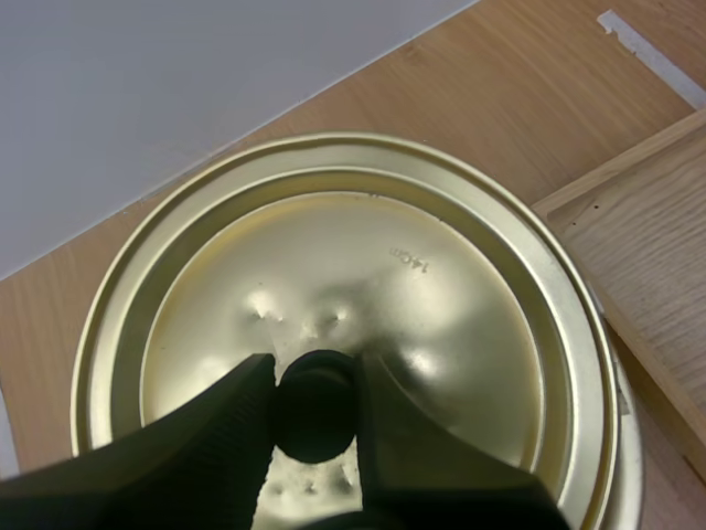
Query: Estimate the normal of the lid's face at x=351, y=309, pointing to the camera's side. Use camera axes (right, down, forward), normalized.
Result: (-0.12, -0.12, -0.99)
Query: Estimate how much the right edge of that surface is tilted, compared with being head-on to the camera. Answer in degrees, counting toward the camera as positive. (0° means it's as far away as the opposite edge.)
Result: 7
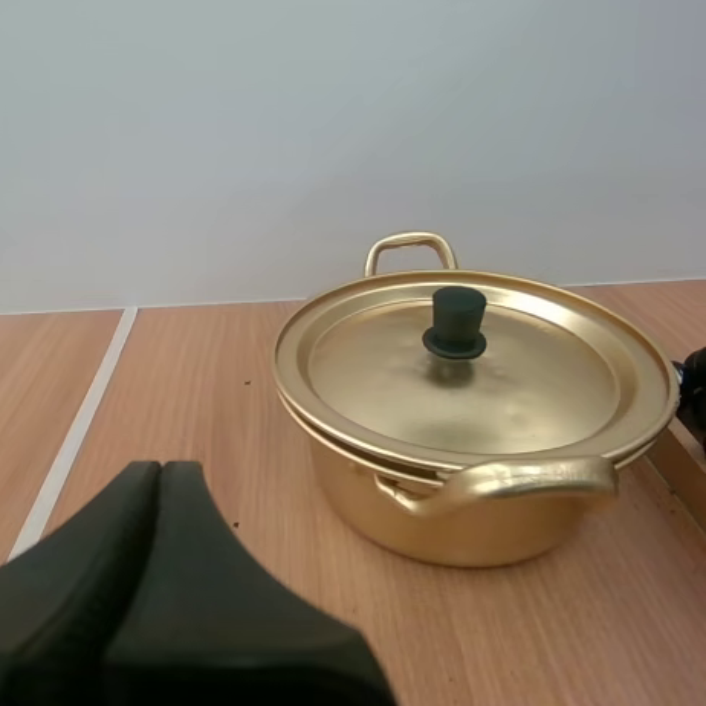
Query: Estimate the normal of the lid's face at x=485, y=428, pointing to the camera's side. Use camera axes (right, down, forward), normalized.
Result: (0.01, -0.86, -0.52)
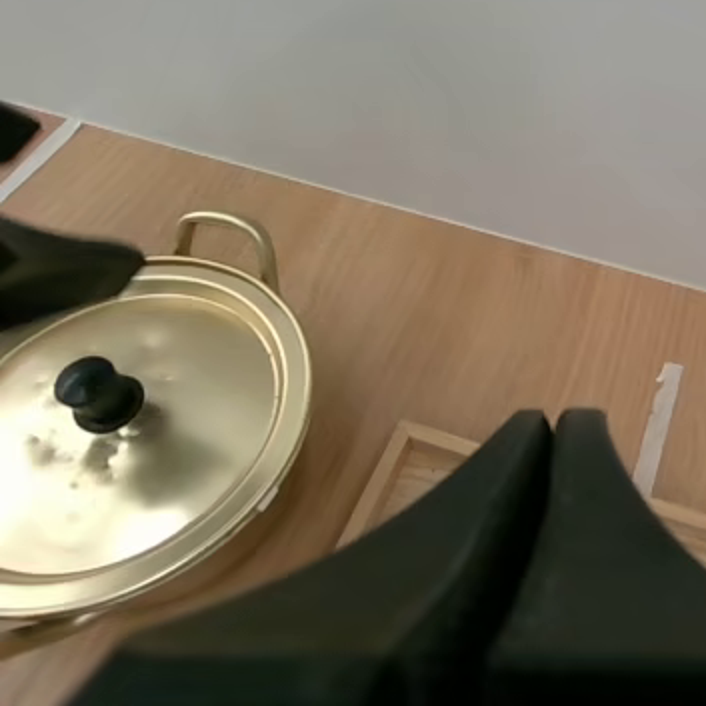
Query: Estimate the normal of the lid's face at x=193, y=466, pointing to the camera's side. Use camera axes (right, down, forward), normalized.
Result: (-0.13, -0.52, -0.84)
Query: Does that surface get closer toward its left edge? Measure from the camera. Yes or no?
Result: No.
